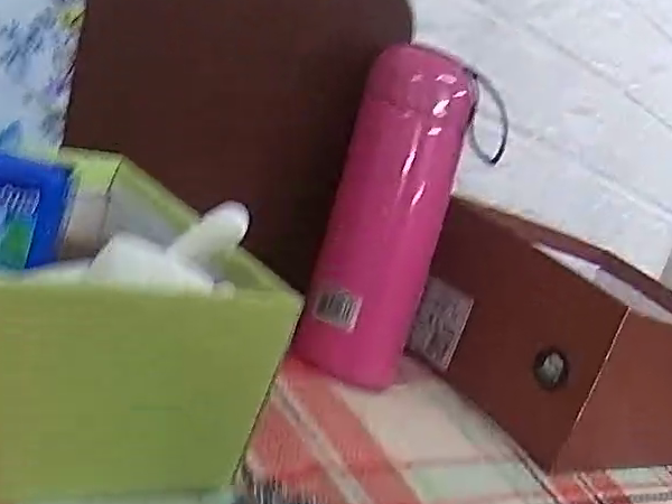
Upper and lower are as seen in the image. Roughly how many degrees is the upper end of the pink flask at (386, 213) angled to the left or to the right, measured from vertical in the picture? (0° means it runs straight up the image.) right by 15°
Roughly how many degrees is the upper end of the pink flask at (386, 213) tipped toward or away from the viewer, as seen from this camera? away by 4°
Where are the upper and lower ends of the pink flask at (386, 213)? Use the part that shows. (426, 47) and (337, 378)
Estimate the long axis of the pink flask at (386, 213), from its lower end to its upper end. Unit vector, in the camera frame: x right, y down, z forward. (0.30, -0.95, 0.00)
